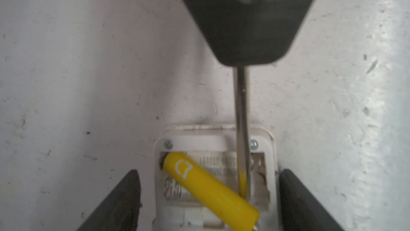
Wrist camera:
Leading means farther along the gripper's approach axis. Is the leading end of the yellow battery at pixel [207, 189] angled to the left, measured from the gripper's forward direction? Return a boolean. true
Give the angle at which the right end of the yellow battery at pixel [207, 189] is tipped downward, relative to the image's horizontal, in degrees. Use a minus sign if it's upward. 38
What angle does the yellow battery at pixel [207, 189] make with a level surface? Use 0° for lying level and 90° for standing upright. 8°
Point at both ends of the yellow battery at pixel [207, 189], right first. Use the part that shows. [255, 226] and [166, 156]
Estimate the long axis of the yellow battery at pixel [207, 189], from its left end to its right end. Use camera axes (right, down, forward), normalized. (0.84, 0.48, -0.27)
